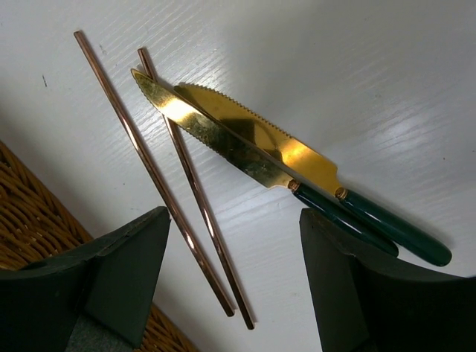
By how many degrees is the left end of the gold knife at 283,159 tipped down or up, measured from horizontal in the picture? 31° up
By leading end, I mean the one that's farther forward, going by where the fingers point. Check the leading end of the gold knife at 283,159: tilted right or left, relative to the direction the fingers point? left
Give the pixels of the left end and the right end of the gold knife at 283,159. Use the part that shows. 133,69 and 449,260
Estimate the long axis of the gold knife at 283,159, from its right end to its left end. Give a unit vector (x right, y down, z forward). (-0.86, -0.51, -0.06)
